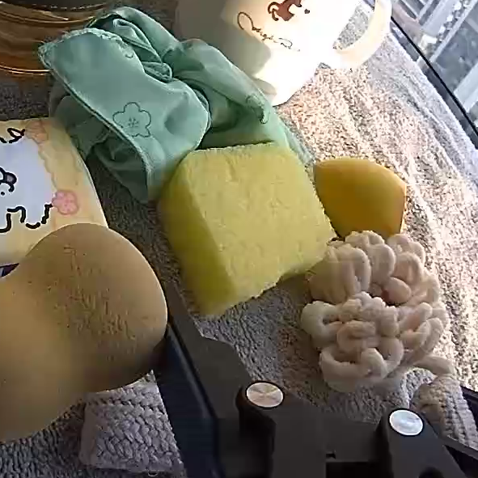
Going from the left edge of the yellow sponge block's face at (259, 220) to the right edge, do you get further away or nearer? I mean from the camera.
further away

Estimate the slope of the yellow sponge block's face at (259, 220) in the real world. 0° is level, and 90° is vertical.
7°

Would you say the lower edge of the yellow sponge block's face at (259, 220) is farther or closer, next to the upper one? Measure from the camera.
closer

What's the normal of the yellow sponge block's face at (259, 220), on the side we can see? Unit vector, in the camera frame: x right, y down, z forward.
(0.59, -0.41, -0.70)

